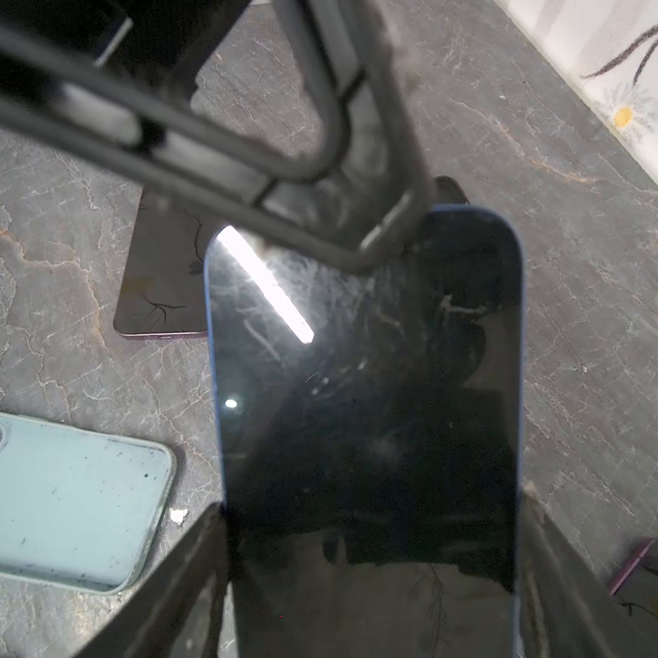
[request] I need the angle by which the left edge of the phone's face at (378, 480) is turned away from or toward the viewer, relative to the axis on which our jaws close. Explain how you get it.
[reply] Normal (right, down, forward): [-0.12, 0.15, -0.98]
Line between the fingertips: [1.00, 0.00, -0.09]
Result: away from the viewer by 1 deg
